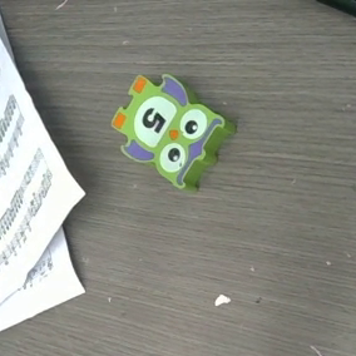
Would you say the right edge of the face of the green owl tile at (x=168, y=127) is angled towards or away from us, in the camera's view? towards
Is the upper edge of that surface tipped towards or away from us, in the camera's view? away
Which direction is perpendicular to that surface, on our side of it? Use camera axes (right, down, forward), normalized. x=-0.45, y=-0.15, z=-0.88
